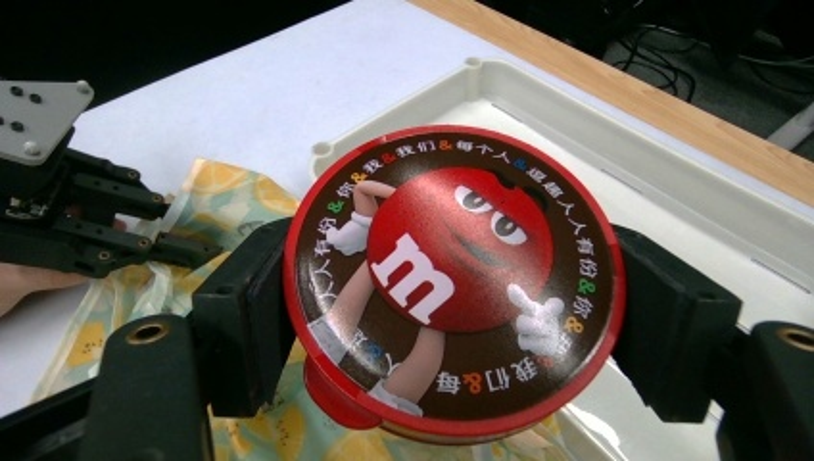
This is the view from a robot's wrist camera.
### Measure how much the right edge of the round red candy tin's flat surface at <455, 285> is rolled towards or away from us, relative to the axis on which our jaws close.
0 degrees

